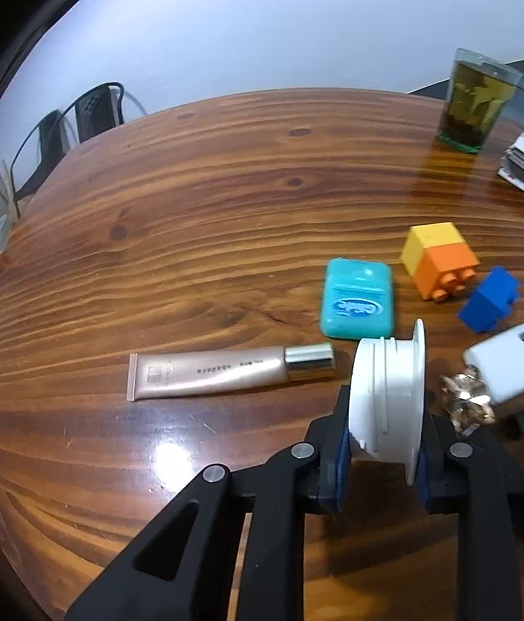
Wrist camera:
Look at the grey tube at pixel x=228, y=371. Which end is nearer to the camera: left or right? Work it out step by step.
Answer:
Ends: right x=334, y=358; left x=124, y=380
Axis, left to right (right, down, forward): [0.96, -0.13, -0.24]
Result: the right end
